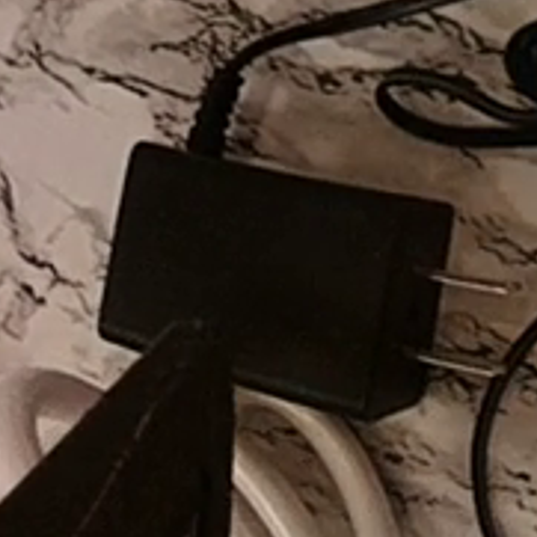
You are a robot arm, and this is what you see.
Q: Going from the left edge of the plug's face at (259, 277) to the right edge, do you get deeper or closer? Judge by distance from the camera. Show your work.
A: Normal (right, down, forward): [-0.48, -0.02, -0.88]
Result: Closer.
